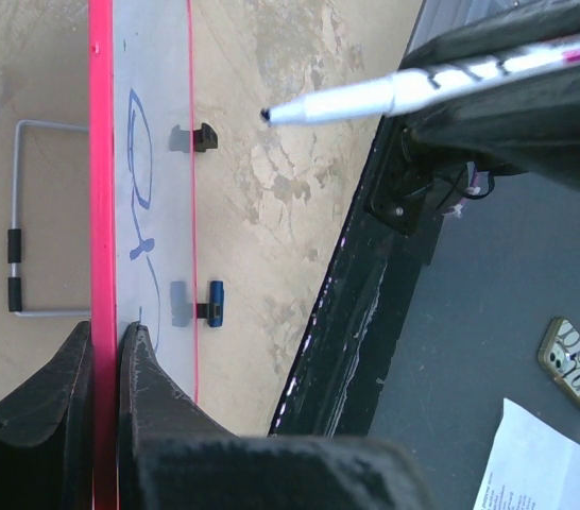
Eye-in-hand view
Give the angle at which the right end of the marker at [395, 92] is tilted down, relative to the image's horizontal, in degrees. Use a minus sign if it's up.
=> -12
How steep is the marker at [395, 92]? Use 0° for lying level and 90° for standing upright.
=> 40 degrees.
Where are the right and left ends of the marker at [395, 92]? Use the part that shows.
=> [579, 51] and [261, 121]
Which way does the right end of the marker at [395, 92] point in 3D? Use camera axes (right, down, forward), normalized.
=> x=0.99, y=-0.13, z=0.00
